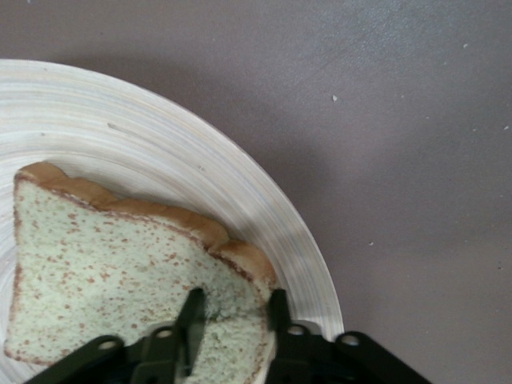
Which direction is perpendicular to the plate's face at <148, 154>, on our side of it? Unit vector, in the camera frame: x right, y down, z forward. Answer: (-0.20, 0.48, -0.85)
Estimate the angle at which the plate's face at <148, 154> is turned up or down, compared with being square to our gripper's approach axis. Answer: down by 23 degrees
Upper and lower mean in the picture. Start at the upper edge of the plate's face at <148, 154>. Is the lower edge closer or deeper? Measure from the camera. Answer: deeper
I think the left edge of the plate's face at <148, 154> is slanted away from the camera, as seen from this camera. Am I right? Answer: yes
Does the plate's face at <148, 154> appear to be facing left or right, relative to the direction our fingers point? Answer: left
